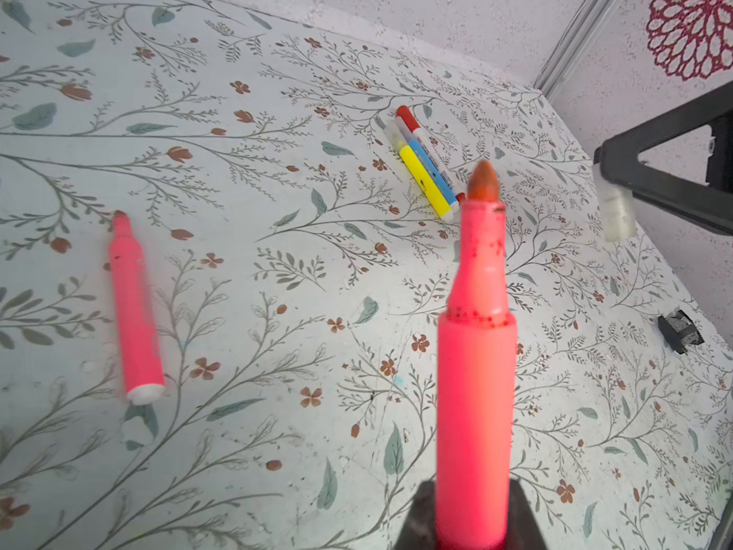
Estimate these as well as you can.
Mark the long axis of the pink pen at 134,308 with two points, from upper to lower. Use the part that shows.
120,211 and 147,403
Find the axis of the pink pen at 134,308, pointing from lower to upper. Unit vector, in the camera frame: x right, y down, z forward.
(-0.32, -0.82, 0.48)
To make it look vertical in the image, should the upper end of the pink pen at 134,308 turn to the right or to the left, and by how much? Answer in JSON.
{"turn": "right", "degrees": 8}
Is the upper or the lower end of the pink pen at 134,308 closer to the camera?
Lower
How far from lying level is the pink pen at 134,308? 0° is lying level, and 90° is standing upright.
0 degrees
